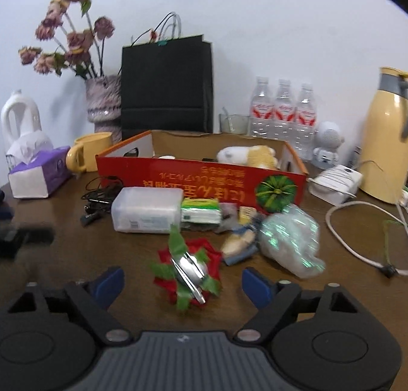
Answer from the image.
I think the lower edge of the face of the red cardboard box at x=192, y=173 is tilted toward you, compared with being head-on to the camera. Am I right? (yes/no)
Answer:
no
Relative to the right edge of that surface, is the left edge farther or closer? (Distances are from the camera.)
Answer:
farther
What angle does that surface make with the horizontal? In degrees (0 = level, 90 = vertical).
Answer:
89 deg
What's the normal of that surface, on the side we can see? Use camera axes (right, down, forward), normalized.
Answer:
[-0.20, 0.46, -0.86]
